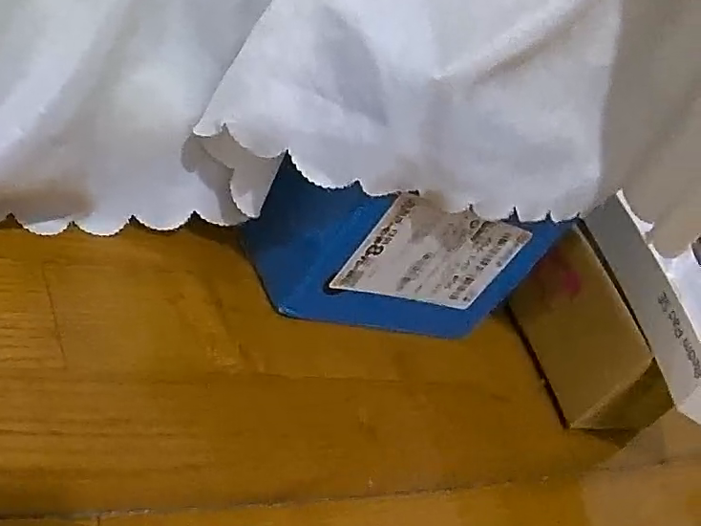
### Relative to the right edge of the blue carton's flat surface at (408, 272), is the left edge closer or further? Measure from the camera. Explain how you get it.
Normal (right, down, forward): x=0.40, y=0.74, z=-0.54
Result: closer

